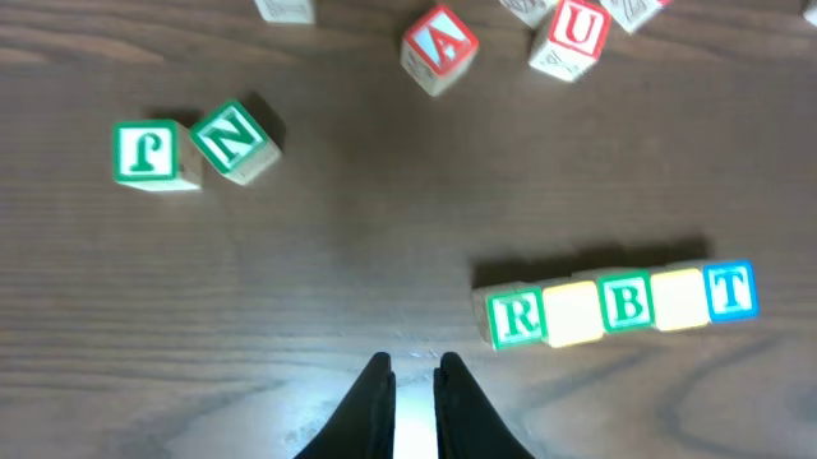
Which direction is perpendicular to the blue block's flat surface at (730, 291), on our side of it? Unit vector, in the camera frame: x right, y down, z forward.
[0.07, -0.04, -1.00]
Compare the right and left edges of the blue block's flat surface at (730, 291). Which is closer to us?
The left edge
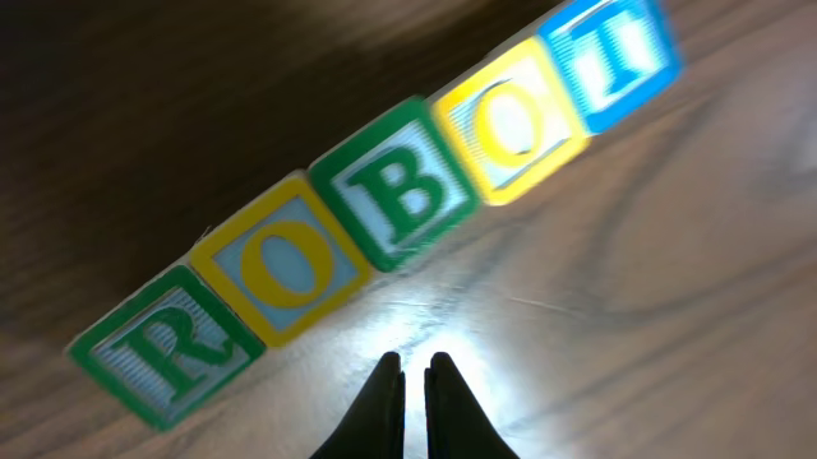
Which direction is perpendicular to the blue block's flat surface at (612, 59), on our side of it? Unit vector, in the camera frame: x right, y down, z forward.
[0.23, 0.18, -0.96]
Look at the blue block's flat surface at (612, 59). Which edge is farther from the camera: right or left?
The right edge
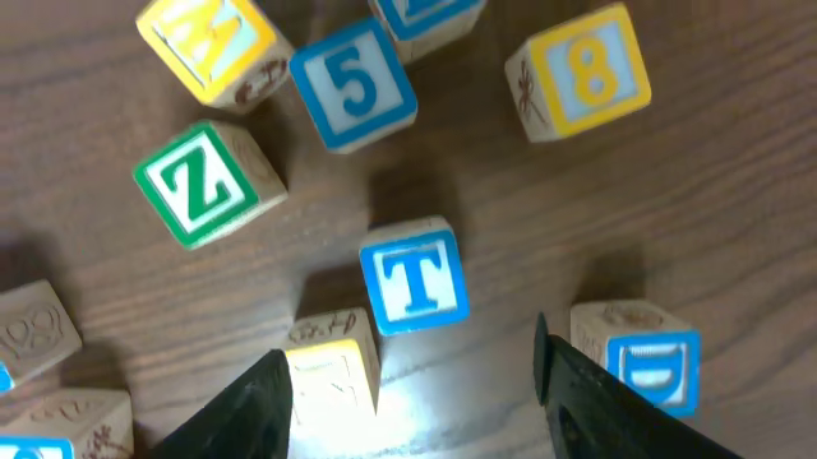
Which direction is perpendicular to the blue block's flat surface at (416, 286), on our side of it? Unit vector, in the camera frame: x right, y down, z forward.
[0.00, 0.16, -0.99]
